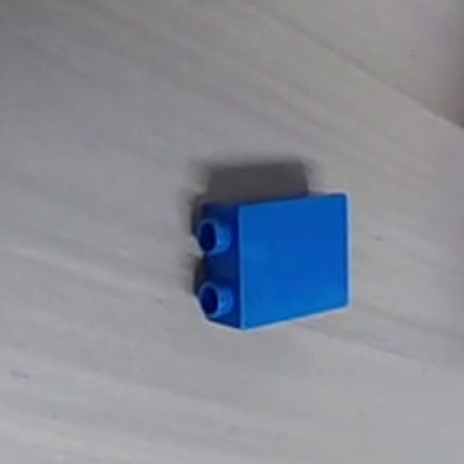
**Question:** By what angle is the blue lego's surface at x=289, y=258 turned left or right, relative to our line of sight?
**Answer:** 42 degrees right

